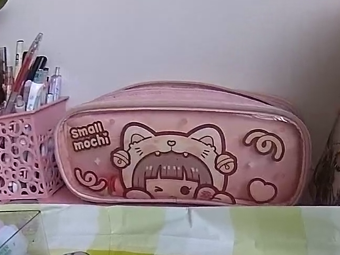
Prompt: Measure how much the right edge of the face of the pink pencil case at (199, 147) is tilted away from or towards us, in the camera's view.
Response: Towards by 5°.

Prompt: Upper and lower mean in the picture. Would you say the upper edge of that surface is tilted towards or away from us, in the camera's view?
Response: Towards.

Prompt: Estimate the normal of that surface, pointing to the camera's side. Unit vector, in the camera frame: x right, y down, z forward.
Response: [-0.14, 0.16, -0.98]

